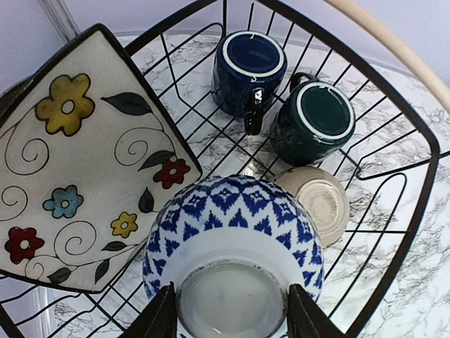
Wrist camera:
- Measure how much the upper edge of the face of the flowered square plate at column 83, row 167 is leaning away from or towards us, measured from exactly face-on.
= towards by 30 deg
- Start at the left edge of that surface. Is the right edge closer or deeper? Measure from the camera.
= deeper
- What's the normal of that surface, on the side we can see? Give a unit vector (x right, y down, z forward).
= x=0.70, y=0.49, z=-0.52
